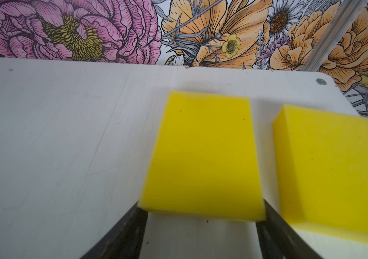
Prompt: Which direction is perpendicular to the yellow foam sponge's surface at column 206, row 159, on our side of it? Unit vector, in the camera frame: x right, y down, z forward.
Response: x=-0.05, y=-0.54, z=-0.84

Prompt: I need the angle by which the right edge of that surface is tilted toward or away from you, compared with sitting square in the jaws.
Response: 3 degrees away from me

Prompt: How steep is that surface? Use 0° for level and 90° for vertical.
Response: 1 degree

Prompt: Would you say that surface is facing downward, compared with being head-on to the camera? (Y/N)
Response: N

